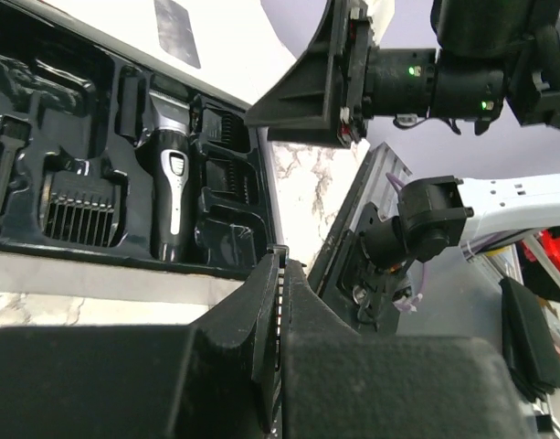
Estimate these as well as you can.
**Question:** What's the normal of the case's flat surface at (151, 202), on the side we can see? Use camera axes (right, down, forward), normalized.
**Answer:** (0.64, -0.44, -0.63)

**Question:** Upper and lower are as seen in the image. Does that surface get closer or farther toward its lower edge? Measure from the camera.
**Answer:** Closer

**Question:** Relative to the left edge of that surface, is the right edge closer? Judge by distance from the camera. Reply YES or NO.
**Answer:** NO

